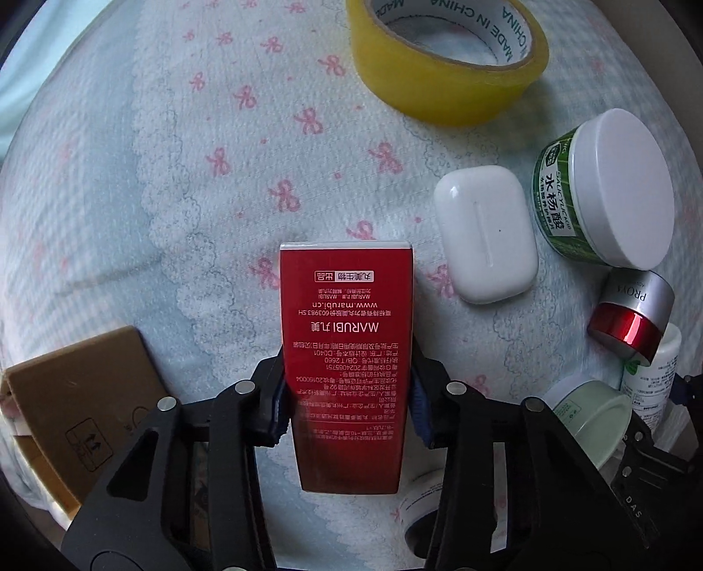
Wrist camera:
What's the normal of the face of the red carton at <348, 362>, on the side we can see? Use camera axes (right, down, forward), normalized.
x=-0.05, y=0.08, z=-1.00
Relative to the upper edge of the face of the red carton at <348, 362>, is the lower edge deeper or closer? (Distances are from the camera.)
deeper
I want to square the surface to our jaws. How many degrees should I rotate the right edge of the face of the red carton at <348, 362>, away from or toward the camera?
turn it 4 deg away from the camera
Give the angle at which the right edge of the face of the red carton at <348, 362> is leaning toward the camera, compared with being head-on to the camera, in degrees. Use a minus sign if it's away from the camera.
4
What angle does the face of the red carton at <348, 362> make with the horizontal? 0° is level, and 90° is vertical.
3 deg
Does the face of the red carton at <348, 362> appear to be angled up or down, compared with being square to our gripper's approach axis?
up
